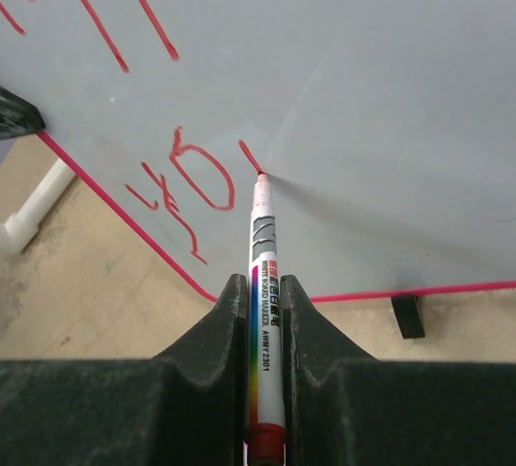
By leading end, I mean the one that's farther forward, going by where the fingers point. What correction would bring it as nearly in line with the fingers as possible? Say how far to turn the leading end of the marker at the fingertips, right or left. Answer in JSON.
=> {"turn": "right", "degrees": 1}
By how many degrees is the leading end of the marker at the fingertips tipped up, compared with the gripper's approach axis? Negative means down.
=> -15
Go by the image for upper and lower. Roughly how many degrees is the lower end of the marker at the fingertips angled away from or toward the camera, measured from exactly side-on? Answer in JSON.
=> {"direction": "toward", "degrees": 56}
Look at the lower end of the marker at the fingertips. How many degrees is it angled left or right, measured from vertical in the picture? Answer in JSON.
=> {"direction": "right", "degrees": 1}
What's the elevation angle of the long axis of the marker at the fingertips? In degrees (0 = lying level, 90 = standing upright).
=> 31°
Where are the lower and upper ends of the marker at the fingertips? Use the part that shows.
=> (267,465) and (260,173)
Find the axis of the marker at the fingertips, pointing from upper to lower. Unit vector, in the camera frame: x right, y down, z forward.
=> (0.00, 0.52, -0.86)
